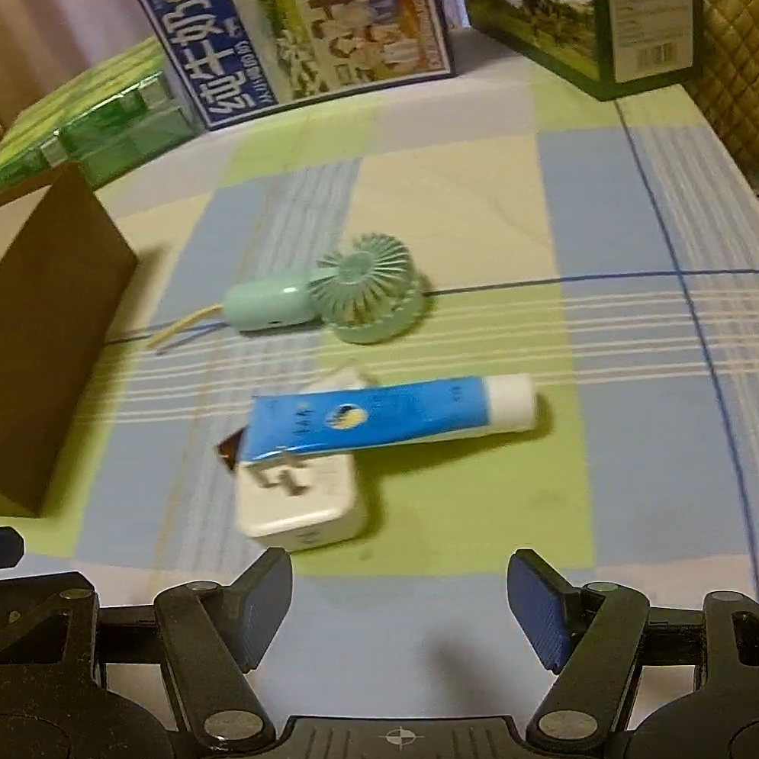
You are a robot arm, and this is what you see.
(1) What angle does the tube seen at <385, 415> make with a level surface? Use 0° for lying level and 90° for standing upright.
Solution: 2 deg
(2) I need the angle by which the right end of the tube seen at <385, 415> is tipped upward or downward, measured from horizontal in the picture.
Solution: up by 6 deg
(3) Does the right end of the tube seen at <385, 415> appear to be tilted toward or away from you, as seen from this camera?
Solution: toward
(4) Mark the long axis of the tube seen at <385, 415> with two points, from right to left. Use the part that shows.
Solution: <536, 399> and <235, 432>
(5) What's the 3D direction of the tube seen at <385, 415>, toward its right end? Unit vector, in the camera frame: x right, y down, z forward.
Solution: (0.97, -0.12, -0.21)
